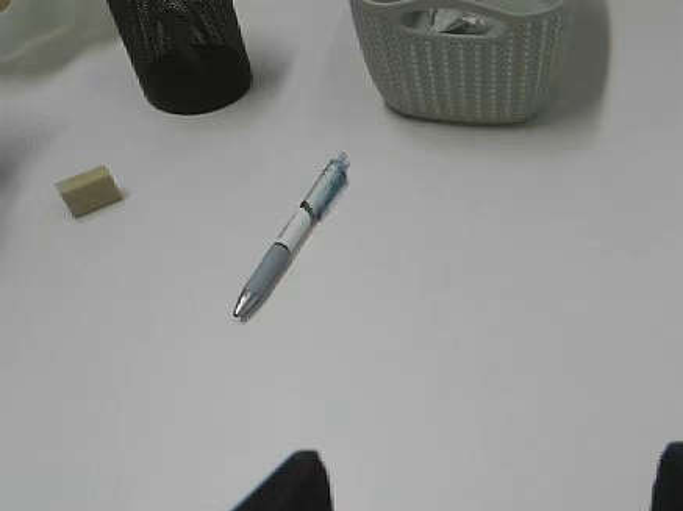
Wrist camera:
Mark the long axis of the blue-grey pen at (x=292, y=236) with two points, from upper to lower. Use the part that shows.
(x=347, y=155) and (x=237, y=318)
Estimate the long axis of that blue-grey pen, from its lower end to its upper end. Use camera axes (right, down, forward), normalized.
[0.42, -0.69, 0.59]
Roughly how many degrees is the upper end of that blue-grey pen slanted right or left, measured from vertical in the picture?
34 degrees right
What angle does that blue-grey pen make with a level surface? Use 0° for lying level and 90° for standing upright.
0 degrees
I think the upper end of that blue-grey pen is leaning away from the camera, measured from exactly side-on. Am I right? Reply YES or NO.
YES
